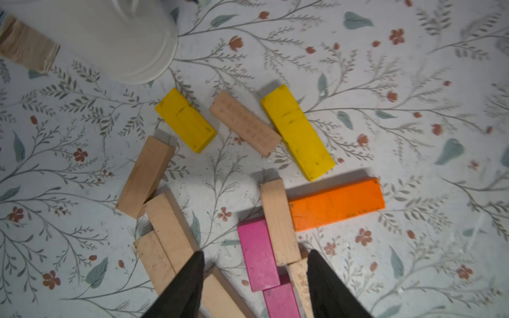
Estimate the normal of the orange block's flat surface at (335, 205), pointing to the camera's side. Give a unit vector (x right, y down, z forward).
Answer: x=-0.03, y=-0.02, z=-1.00
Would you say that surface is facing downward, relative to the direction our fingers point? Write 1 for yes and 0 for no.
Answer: 0
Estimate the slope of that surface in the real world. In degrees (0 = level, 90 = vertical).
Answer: 1 deg
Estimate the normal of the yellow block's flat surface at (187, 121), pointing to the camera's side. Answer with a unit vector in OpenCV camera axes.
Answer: x=-0.02, y=-0.02, z=-1.00
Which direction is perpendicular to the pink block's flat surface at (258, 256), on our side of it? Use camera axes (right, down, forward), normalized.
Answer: x=-0.03, y=-0.01, z=-1.00
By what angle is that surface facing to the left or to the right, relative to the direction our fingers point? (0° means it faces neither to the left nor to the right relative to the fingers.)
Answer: to the left by 2 deg
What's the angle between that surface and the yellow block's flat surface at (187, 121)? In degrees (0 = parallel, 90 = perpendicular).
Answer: 1 deg
